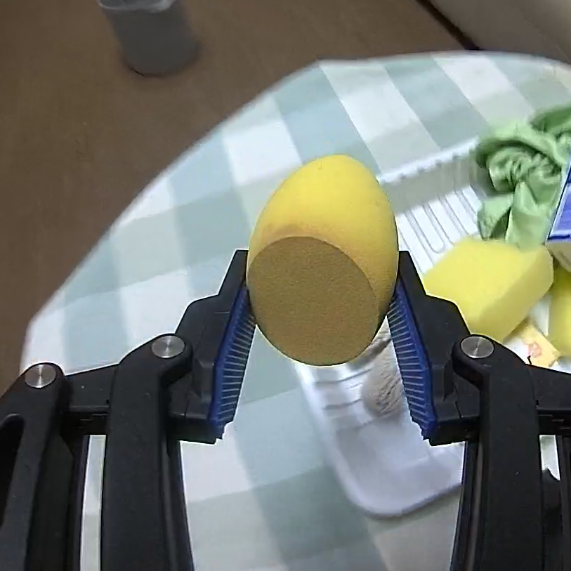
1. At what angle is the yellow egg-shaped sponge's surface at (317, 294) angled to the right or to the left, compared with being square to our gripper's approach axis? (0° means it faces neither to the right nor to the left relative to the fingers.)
15 deg left
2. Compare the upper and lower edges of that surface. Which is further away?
Lower
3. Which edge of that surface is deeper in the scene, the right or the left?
Left
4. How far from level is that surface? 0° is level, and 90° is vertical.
50 deg
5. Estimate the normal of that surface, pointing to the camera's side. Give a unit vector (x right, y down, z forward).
x=-0.32, y=0.46, z=-0.83
